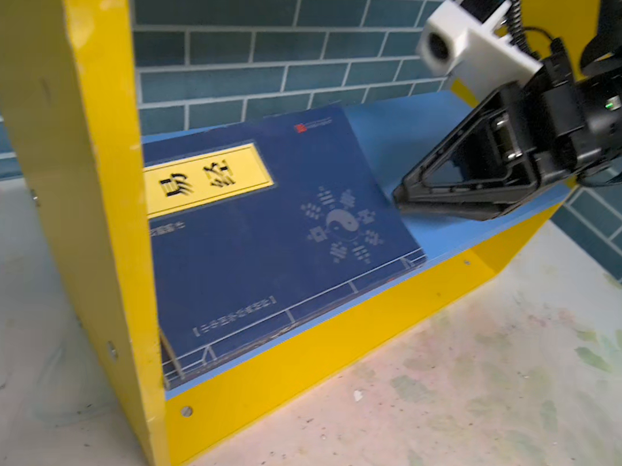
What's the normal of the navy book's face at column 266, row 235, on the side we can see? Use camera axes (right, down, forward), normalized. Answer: (0.35, -0.57, -0.74)
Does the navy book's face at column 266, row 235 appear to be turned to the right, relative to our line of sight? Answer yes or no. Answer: yes
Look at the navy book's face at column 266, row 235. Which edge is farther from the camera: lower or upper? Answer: the upper edge
